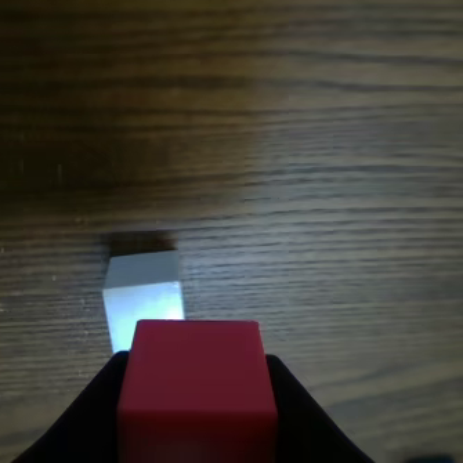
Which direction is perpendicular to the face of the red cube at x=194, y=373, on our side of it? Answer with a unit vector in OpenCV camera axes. (0.06, -0.89, -0.45)
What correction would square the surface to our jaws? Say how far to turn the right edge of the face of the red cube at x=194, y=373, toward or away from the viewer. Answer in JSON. {"turn": "none", "degrees": 0}
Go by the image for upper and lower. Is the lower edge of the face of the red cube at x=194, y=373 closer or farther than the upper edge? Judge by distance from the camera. closer
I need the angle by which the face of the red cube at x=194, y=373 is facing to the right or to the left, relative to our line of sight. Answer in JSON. {"direction": "right", "degrees": 2}
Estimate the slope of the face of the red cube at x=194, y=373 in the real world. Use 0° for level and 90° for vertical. 83°
